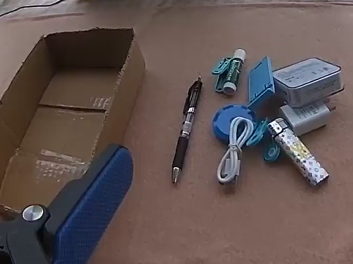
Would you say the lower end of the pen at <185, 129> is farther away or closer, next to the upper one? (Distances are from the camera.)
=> Closer.
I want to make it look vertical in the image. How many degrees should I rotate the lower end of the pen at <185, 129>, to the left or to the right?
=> Turn it 12 deg right.
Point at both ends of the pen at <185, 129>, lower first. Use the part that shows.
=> <174, 183> and <197, 76>
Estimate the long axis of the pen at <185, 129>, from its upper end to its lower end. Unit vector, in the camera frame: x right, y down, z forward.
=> x=-0.21, y=0.84, z=-0.51
